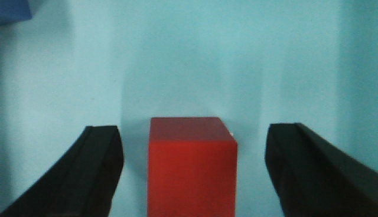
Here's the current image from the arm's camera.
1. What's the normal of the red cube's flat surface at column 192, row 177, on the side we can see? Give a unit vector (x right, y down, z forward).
x=0.11, y=0.19, z=-0.98
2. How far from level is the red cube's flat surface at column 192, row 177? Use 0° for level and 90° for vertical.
2°
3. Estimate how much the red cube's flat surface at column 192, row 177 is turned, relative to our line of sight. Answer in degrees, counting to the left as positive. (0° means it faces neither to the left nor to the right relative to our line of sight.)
-7
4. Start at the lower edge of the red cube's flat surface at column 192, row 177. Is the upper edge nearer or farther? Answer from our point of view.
nearer
